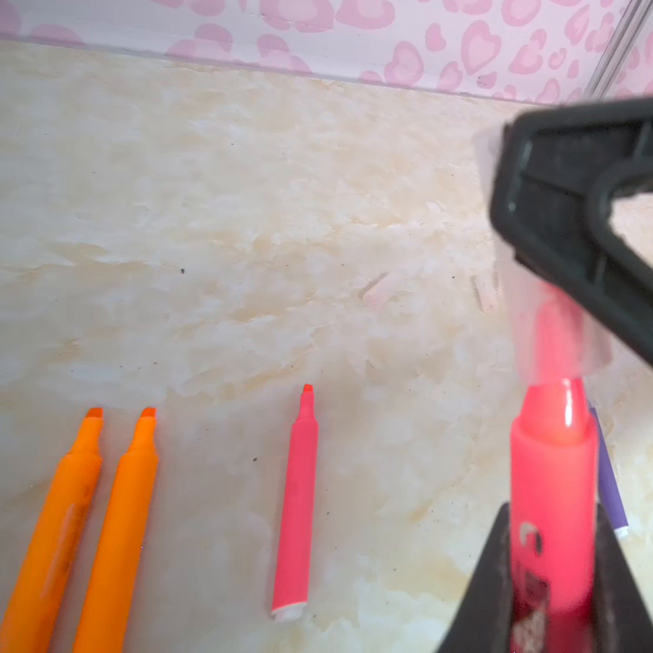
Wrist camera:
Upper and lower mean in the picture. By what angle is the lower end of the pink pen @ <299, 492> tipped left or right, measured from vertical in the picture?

Left by 5°

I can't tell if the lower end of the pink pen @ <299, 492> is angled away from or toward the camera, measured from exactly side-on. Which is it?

Toward the camera

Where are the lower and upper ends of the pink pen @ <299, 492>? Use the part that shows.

<288, 621> and <308, 384>

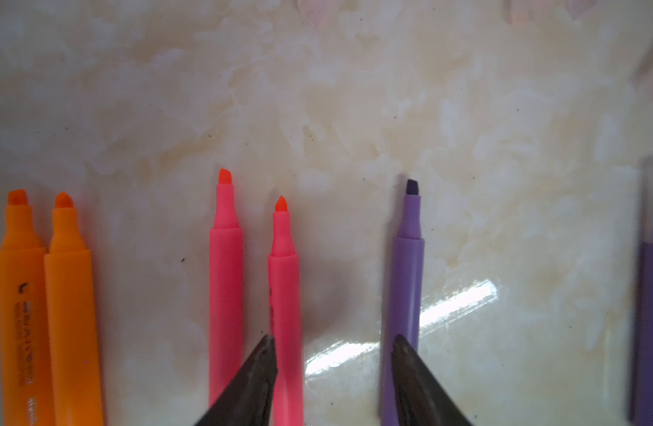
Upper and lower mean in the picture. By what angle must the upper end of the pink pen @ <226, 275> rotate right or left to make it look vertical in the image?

0°

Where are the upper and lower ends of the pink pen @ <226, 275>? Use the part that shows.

<227, 169> and <225, 401>

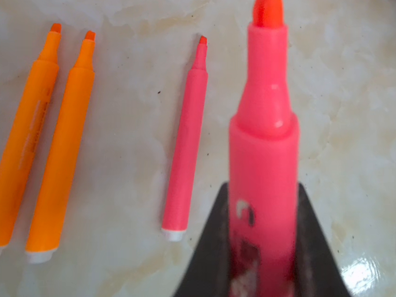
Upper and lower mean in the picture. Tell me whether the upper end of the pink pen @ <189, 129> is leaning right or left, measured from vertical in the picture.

Right

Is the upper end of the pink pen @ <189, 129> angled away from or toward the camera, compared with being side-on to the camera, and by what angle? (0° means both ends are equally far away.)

Away from the camera by 5°

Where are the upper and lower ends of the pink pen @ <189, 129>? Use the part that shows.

<203, 36> and <171, 241>

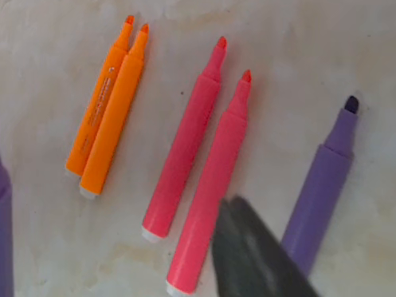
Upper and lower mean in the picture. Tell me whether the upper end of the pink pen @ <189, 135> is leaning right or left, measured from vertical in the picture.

Right

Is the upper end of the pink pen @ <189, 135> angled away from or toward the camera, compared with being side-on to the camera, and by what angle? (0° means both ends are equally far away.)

Toward the camera by 7°

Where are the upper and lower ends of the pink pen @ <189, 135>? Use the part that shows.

<225, 38> and <150, 241>

